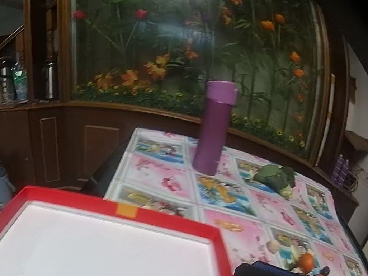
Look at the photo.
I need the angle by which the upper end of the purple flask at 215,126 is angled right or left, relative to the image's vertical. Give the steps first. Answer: Ends: upper 223,79; lower 203,173
Result: 12 degrees right
